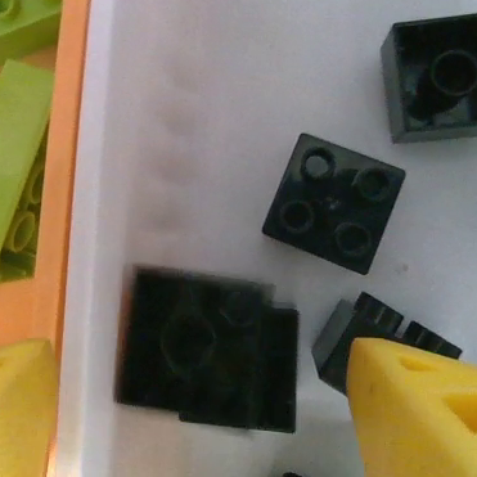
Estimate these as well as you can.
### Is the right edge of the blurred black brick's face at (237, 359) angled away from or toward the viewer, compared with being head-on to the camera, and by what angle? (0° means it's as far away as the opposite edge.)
3 deg toward the viewer

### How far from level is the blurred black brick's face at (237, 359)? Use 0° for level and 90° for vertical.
1 deg

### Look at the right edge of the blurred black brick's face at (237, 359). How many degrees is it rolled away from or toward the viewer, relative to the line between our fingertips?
7 deg toward the viewer

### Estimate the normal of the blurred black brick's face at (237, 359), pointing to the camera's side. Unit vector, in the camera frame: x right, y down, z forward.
(-0.04, 0.03, -1.00)

